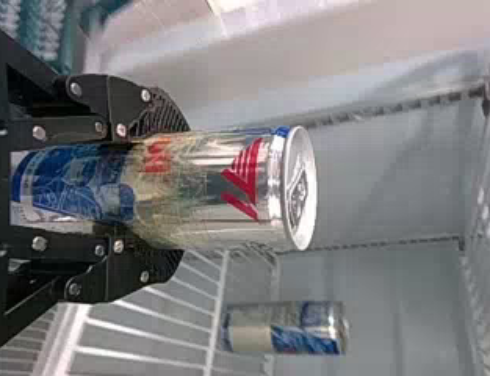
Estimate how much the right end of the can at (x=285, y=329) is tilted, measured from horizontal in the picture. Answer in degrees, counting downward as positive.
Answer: 1
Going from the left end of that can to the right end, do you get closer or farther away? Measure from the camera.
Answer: Closer
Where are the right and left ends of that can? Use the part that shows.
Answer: (x=348, y=329) and (x=222, y=328)
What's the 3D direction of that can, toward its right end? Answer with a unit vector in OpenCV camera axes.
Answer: (0.89, -0.12, -0.44)
